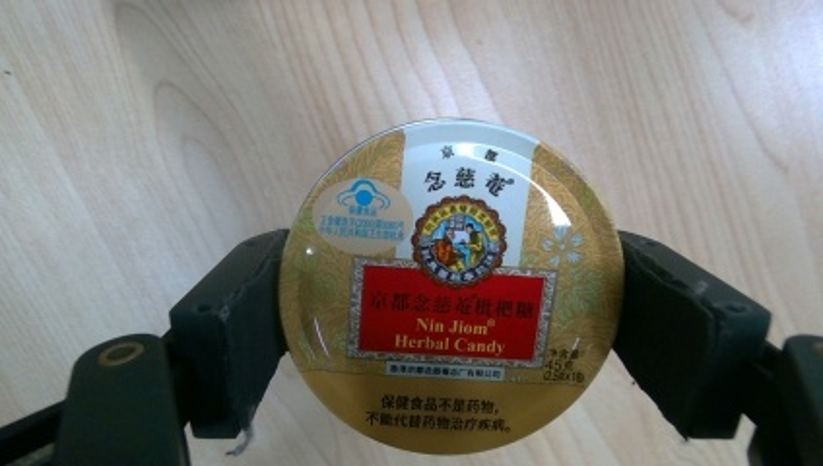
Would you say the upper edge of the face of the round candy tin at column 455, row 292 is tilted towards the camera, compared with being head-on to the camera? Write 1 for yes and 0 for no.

1

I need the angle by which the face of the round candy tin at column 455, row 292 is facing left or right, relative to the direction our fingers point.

2 degrees right.

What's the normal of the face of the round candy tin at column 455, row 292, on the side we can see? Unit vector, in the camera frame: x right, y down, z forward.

x=0.04, y=0.16, z=-0.99

